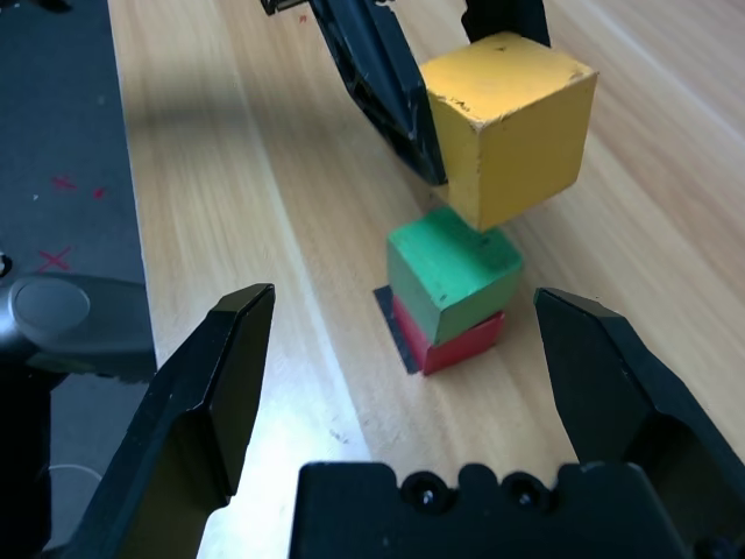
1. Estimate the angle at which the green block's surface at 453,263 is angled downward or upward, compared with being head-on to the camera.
Up by 34°.
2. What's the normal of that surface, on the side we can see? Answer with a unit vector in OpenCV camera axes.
(-0.04, -0.53, -0.85)
